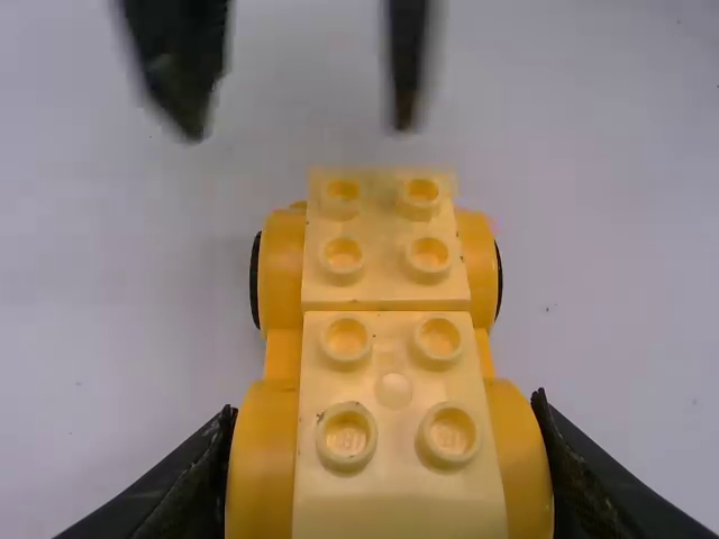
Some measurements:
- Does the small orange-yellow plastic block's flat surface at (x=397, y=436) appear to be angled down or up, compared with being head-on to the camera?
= Up.
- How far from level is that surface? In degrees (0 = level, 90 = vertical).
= 1°.
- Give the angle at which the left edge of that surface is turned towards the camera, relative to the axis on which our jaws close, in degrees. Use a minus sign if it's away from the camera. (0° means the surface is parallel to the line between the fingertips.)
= 2
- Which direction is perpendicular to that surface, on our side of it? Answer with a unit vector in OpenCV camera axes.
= [0.01, -0.59, -0.81]
